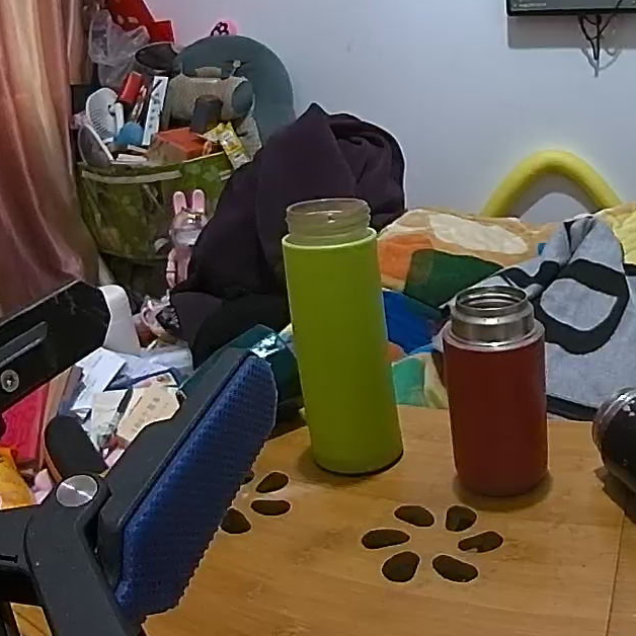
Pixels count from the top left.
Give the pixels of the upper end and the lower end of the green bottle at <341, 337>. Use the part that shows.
<328, 199> and <360, 473>
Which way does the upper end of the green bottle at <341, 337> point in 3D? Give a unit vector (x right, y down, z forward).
[-0.10, -0.94, -0.33]
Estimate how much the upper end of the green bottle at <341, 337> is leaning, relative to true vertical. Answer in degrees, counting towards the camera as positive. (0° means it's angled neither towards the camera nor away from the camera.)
-1
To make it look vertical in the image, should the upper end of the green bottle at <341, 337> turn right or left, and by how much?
turn it right by 7°
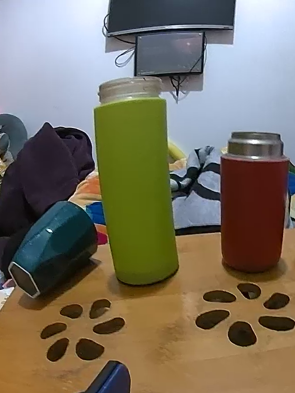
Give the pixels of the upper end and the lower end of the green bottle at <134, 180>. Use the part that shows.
<131, 77> and <148, 284>
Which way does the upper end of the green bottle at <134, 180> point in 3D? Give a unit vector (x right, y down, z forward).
[-0.10, -0.96, -0.25]
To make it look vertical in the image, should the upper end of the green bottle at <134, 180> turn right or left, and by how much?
turn it right by 5°
